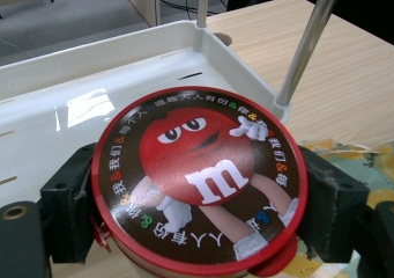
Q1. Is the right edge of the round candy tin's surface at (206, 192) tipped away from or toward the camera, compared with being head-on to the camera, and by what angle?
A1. Away from the camera by 7°.

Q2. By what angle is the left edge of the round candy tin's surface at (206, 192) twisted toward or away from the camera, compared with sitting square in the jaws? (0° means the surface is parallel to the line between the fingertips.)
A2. 0°.

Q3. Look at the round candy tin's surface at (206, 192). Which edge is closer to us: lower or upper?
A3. The lower edge.

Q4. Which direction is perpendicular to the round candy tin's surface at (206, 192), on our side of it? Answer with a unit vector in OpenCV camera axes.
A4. x=0.08, y=-0.59, z=-0.81

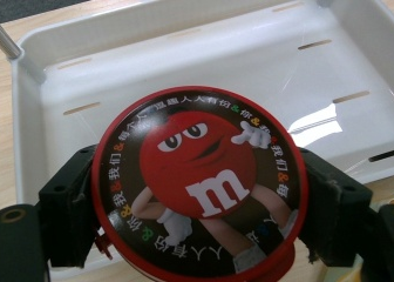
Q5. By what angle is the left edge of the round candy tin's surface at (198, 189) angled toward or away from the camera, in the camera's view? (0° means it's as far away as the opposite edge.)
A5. Toward the camera by 6°.

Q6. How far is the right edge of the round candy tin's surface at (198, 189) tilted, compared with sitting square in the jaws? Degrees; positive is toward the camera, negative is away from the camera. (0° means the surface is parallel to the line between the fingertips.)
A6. 0

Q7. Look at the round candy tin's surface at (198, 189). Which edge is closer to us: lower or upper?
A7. The lower edge.

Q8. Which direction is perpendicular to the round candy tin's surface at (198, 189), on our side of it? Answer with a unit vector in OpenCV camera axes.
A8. x=0.08, y=-0.50, z=-0.86

